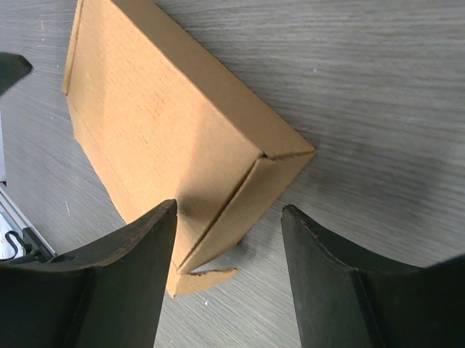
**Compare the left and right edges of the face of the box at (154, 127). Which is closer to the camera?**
right

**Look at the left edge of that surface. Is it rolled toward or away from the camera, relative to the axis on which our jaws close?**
away

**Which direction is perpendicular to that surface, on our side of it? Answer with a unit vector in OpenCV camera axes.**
x=-0.64, y=0.14, z=-0.75

